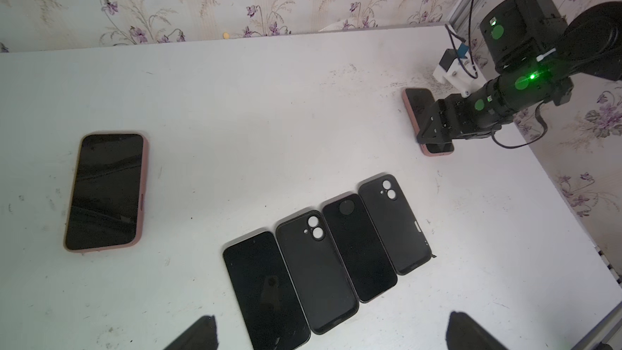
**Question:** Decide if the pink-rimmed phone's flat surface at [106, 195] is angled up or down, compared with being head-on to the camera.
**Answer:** Up

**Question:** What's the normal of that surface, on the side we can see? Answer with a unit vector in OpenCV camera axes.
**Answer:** (0.16, -0.41, -0.90)

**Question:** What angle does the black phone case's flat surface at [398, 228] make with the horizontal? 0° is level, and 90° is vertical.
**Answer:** 1°

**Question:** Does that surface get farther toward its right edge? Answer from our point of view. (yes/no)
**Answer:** Yes

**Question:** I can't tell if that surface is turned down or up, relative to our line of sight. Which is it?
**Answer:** Up

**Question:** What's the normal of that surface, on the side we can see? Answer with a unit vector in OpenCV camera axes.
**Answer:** (0.18, -0.42, -0.89)

